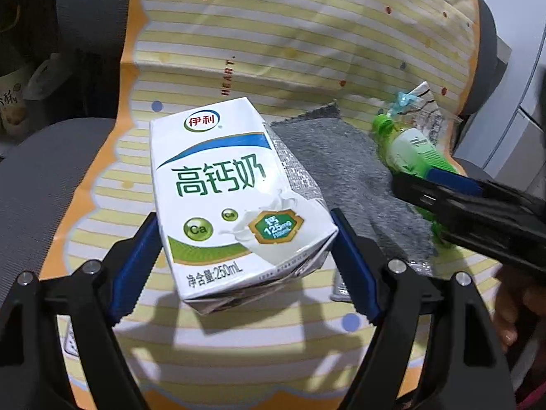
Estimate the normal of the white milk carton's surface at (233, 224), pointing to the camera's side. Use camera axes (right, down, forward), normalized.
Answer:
(0.09, -0.59, -0.80)
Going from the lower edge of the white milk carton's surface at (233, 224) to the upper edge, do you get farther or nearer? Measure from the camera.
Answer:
farther
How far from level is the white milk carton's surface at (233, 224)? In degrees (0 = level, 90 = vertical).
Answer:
6°
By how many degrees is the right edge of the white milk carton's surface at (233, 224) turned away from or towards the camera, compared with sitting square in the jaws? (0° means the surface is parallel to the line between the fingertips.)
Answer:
0°
